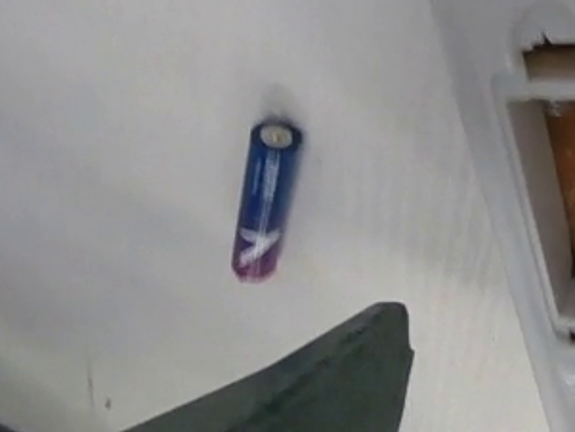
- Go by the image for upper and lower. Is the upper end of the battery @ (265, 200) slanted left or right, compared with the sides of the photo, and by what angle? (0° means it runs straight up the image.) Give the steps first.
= Ends: upper (279, 119); lower (251, 282)
Result: 10° right
